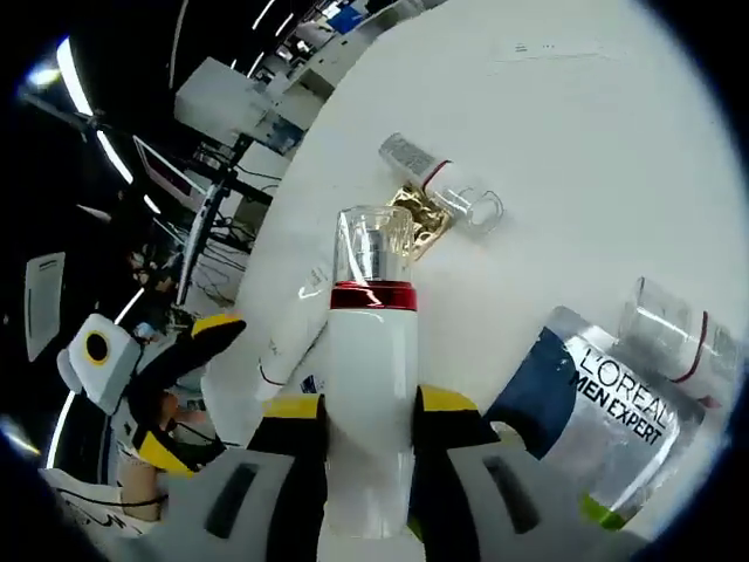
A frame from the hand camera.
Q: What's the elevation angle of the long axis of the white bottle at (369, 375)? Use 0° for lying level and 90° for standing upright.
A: 9 deg
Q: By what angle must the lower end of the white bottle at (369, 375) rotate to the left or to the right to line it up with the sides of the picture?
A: 0 deg
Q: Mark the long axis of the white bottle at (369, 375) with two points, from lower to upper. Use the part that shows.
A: (368, 537) and (371, 207)
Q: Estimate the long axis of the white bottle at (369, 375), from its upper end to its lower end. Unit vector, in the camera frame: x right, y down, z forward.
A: (-0.01, 0.98, -0.20)
